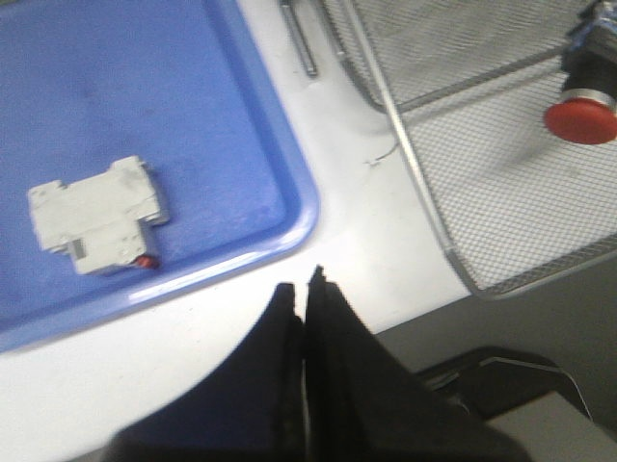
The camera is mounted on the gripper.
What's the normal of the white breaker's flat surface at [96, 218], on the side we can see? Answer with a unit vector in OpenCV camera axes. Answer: [0.05, -0.12, -0.99]
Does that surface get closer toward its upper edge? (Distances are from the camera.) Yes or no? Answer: No
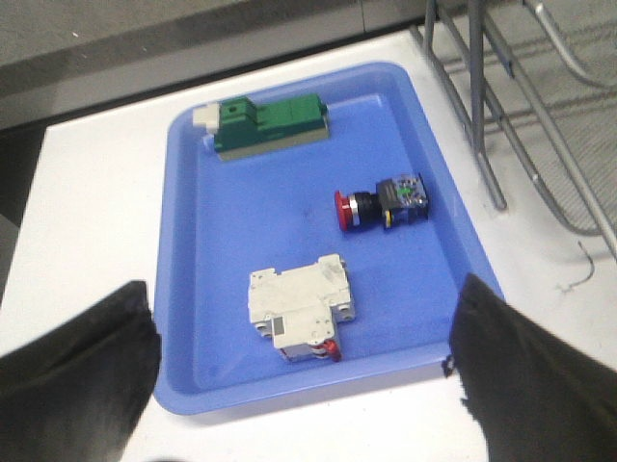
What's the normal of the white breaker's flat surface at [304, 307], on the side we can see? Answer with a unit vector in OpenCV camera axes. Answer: [-0.20, -0.53, -0.82]
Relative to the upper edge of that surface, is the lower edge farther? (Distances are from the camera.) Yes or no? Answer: No
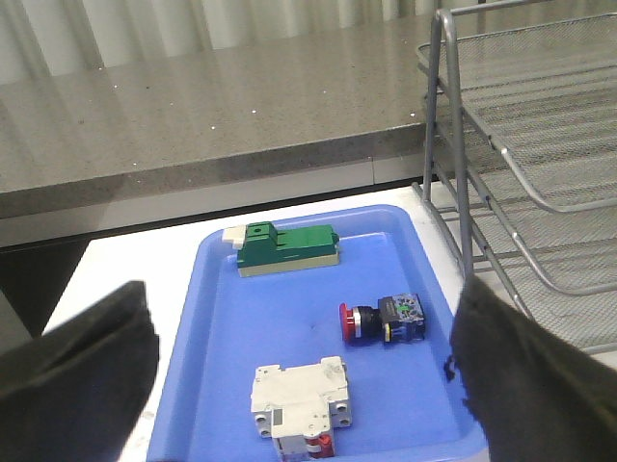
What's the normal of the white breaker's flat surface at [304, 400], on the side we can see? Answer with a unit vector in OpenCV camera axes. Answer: [-0.15, -0.80, -0.58]
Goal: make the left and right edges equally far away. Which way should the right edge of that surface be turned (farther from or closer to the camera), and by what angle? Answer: Turn it 11° farther from the camera
